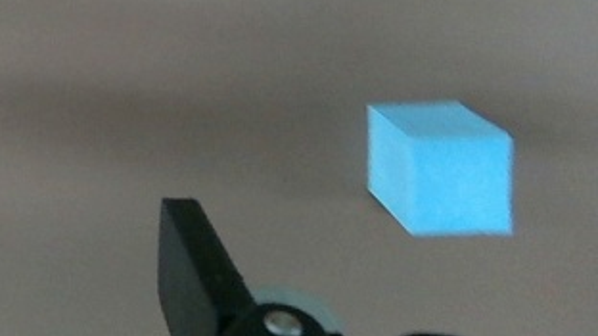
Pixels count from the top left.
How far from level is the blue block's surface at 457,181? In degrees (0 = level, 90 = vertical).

4 degrees.

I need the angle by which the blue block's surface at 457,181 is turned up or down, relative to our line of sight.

23 degrees down.

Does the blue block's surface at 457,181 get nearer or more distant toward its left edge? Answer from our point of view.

Nearer.

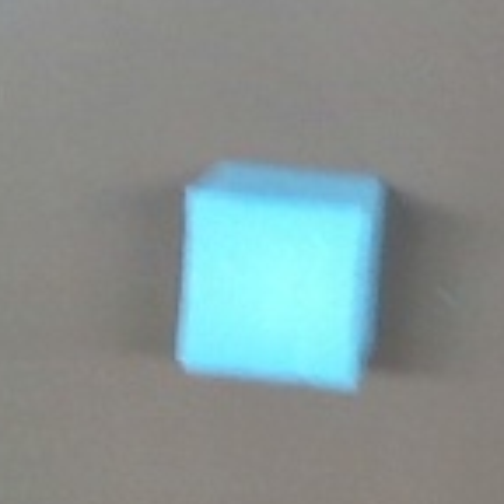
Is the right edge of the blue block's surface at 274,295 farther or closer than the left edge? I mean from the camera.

Closer.

